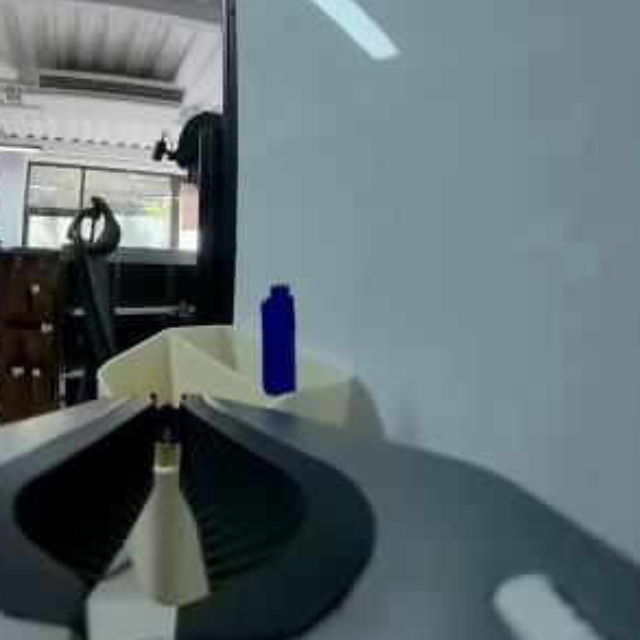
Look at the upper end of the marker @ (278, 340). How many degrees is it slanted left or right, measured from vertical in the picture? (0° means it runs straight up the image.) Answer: 0 degrees.
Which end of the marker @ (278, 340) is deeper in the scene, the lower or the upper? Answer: Lower.
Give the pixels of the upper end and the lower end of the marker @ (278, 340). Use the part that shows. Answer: (277, 285) and (277, 396)
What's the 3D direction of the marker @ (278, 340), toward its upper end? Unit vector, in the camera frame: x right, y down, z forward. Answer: [0.00, -0.97, -0.23]
